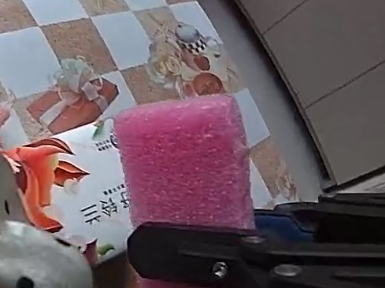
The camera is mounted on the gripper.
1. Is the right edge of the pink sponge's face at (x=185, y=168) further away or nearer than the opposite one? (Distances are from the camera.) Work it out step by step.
Normal (right, down, forward): (-0.18, 0.15, -0.97)
Result: nearer
